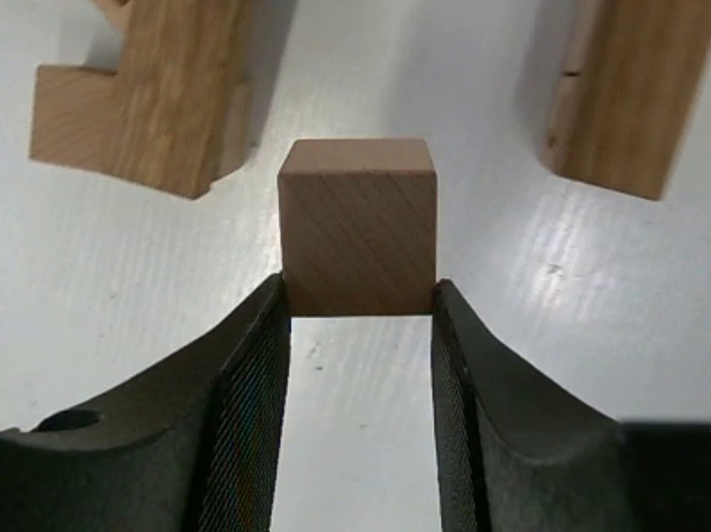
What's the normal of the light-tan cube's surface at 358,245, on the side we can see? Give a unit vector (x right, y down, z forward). (-0.02, 0.26, -0.96)
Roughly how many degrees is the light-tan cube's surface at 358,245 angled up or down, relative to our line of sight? Down by 14 degrees.
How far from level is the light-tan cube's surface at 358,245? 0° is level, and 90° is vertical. 5 degrees.
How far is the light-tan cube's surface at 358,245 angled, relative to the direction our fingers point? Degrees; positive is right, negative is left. 3
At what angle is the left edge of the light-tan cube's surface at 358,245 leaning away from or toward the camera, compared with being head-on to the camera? Away from the camera by 1 degree.
